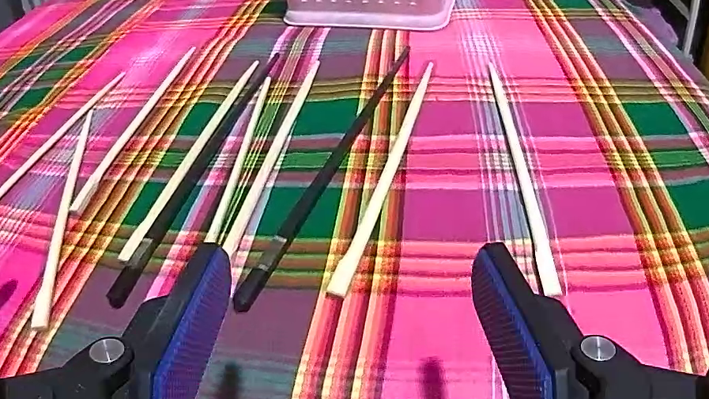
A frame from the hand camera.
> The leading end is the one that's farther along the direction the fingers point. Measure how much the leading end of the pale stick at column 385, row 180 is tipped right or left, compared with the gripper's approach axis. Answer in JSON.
{"direction": "right", "degrees": 20}
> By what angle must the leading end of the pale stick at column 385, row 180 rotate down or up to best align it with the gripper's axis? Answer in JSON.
{"turn": "down", "degrees": 23}
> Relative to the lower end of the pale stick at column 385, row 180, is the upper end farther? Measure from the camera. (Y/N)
Y
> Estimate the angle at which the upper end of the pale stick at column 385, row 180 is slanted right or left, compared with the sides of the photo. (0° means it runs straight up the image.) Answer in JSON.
{"direction": "right", "degrees": 22}
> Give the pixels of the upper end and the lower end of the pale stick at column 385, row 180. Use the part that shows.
column 432, row 62 and column 336, row 297
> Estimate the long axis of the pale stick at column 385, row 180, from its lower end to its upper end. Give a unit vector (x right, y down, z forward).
x=0.31, y=-0.68, z=0.66
